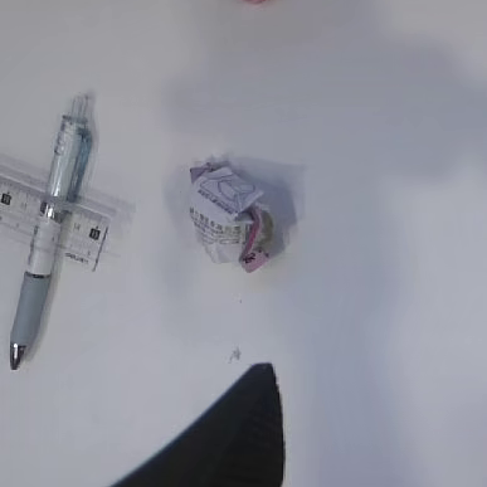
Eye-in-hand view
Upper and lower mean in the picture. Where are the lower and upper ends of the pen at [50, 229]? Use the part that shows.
[14, 369] and [84, 94]
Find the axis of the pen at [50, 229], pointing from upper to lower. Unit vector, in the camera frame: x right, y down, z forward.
x=-0.27, y=0.94, z=0.19
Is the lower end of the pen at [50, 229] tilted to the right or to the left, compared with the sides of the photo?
left
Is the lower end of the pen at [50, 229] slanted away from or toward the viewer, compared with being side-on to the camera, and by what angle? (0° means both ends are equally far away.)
14° away
